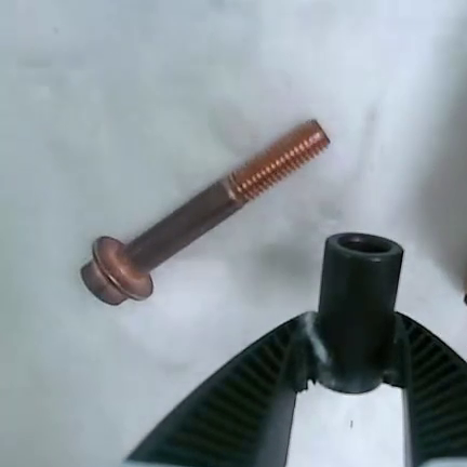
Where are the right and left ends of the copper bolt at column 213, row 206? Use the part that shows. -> column 322, row 128 and column 92, row 292
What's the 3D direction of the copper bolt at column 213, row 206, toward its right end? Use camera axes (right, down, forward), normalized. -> (0.79, -0.58, -0.22)
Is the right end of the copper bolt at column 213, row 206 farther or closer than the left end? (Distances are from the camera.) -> Closer
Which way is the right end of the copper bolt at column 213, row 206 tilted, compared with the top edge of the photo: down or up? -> Up
